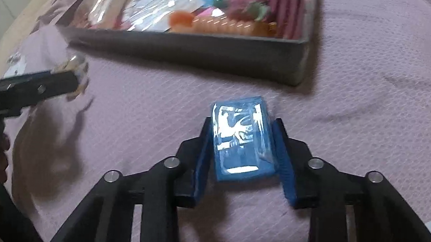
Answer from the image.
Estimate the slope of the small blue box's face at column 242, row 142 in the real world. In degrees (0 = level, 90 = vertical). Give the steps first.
Normal (right, down, forward): [-0.20, -0.38, -0.90]
Up: [-0.23, -0.40, -0.89]
Result: 2°
